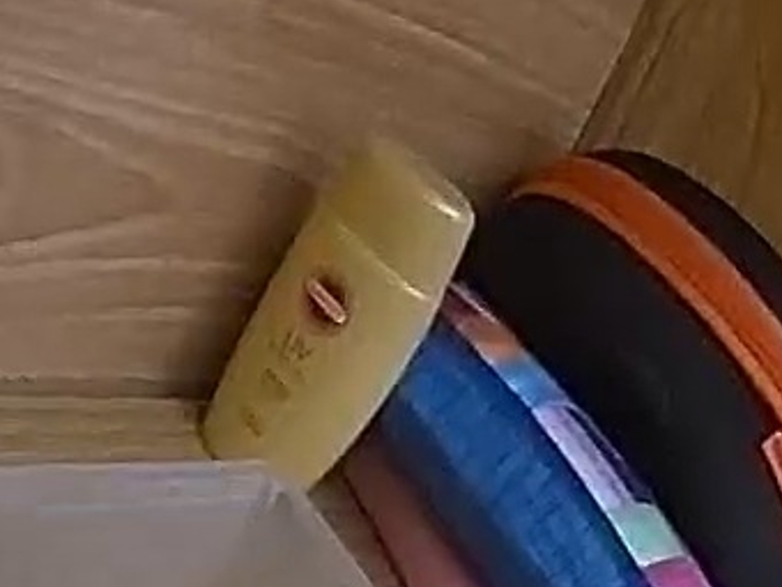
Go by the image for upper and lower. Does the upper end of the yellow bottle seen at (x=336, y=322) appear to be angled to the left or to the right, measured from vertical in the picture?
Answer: To the right
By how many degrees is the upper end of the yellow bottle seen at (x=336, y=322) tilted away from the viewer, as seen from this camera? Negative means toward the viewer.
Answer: -18
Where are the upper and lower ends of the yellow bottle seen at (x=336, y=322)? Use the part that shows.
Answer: (x=417, y=159) and (x=246, y=482)
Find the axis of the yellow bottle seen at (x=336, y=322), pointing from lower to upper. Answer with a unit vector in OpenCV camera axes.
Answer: x=0.50, y=-0.82, z=-0.26
